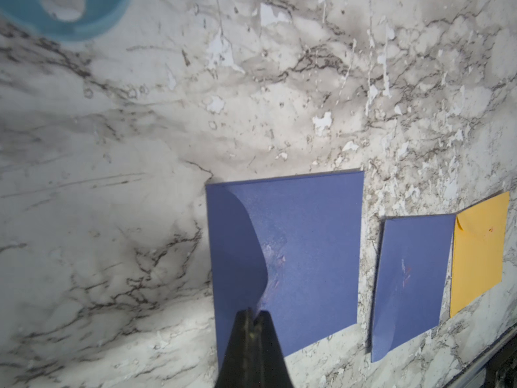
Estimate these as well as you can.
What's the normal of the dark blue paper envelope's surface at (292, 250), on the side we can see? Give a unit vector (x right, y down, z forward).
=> x=0.46, y=0.12, z=-0.88
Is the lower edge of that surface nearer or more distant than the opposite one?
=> more distant
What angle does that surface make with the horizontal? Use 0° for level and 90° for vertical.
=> 0 degrees
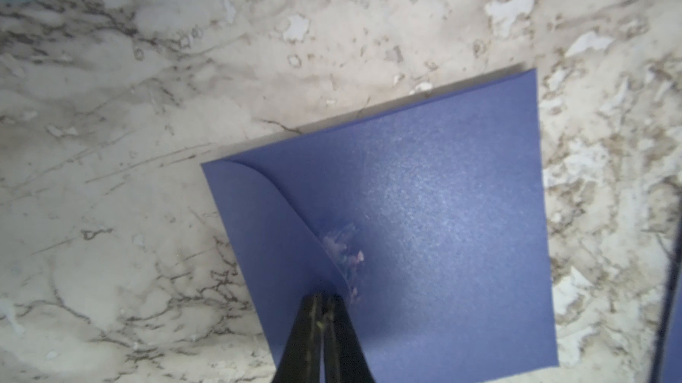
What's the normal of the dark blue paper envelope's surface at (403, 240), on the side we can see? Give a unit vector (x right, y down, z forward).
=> x=0.10, y=0.30, z=-0.95
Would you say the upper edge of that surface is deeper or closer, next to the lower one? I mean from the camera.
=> closer
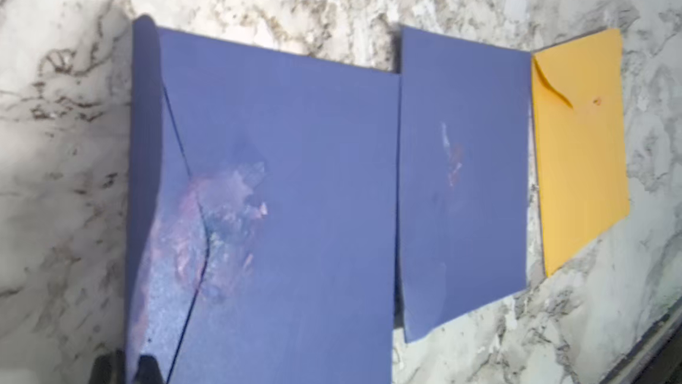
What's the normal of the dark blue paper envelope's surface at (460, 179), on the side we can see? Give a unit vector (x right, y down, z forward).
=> x=0.82, y=0.08, z=-0.56
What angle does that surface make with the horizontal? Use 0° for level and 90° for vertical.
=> 1 degree
